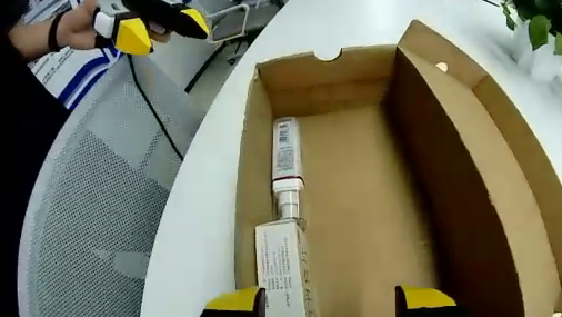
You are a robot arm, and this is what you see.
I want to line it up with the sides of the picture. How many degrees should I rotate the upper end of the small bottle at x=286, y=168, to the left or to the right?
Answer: turn it 2 deg to the right
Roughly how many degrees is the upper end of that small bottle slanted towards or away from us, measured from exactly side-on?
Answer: 34 deg away from us
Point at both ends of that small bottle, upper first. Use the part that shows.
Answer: x=285, y=117 and x=289, y=219
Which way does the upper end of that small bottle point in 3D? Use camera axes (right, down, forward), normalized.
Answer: [-0.02, -0.82, 0.57]
